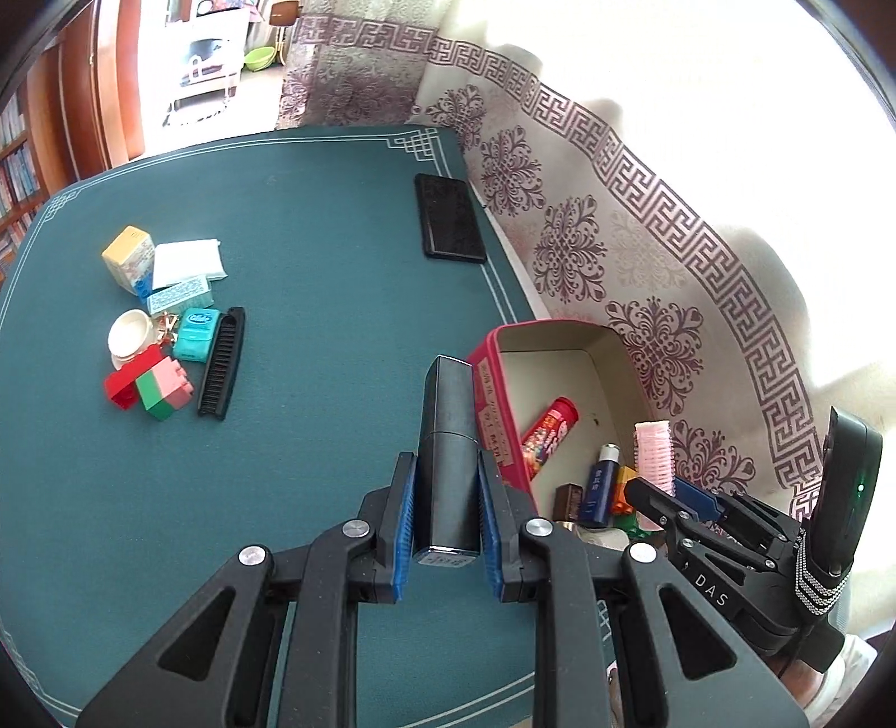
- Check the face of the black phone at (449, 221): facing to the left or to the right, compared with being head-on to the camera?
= Right
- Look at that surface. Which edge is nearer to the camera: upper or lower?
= Lower
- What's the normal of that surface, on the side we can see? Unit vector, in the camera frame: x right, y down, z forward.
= (0.32, -0.40, -0.86)
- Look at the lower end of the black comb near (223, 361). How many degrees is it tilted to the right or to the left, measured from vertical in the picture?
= 12° left
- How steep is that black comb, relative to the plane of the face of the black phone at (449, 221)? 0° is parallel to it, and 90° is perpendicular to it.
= 2°
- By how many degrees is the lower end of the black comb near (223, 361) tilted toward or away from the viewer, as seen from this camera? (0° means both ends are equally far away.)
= 24° toward
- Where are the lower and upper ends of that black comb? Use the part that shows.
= (212, 419) and (237, 305)
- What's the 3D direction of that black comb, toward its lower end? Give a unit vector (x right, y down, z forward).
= (0.06, 0.90, -0.43)
